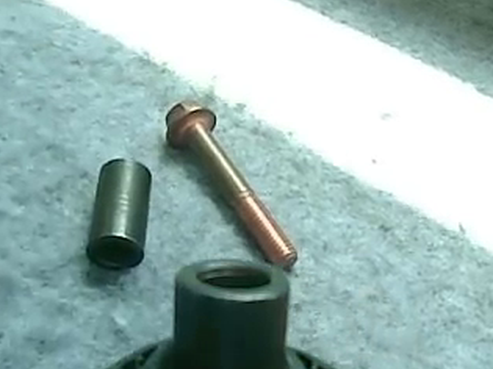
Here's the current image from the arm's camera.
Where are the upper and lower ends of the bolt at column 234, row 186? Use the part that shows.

column 175, row 104 and column 292, row 266

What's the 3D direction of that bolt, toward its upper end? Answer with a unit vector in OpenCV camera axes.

[-0.52, -0.70, 0.49]

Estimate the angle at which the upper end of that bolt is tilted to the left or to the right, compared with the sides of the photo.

left by 36 degrees

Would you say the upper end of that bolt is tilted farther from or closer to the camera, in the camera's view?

farther

